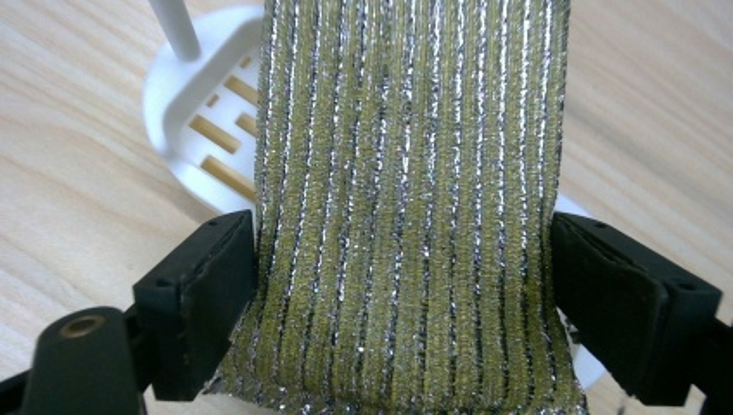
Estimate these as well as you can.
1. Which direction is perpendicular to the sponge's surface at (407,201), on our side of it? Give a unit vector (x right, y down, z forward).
(-0.01, -0.10, -1.00)
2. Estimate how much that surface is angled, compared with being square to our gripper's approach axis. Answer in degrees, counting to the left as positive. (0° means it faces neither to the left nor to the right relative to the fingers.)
1
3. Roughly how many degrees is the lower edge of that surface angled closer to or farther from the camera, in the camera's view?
closer by 7°
